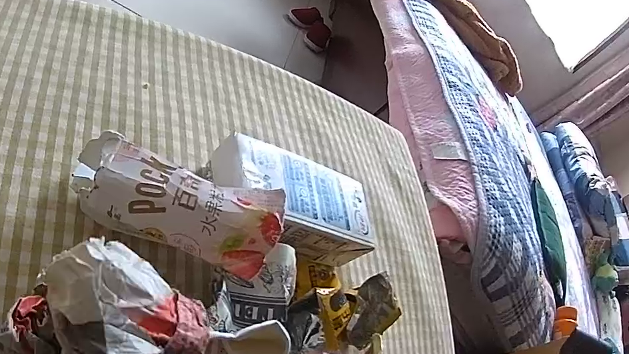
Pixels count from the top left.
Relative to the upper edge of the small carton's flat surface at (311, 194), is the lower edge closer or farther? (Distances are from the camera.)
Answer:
closer
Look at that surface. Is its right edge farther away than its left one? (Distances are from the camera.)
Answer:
yes
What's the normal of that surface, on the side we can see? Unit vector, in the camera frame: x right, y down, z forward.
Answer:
(0.67, -0.50, -0.55)
